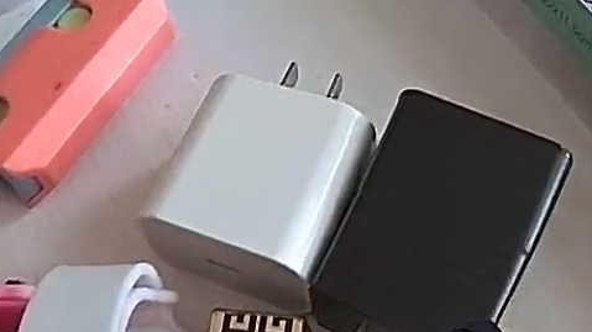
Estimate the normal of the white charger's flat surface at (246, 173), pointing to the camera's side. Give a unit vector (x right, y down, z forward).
(-0.05, -0.53, -0.85)
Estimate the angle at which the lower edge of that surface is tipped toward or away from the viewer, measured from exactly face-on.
32° toward
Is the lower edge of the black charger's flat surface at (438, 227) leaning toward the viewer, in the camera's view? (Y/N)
Y
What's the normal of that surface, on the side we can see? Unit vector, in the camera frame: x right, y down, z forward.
(-0.12, -0.43, -0.89)
